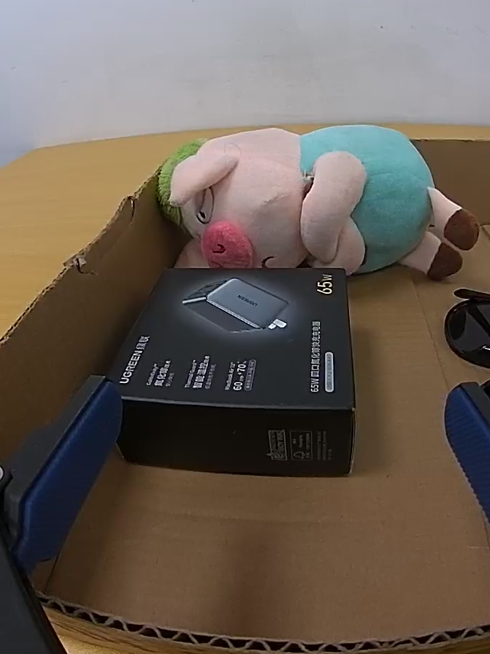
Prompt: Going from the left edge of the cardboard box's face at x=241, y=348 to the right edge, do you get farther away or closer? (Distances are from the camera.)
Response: closer

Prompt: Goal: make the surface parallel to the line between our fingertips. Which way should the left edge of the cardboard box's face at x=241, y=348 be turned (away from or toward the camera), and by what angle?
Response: turn it toward the camera by 3°

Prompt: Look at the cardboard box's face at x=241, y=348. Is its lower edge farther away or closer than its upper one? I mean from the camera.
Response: closer

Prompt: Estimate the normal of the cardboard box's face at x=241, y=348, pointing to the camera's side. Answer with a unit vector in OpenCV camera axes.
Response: x=-0.09, y=-0.79, z=-0.61

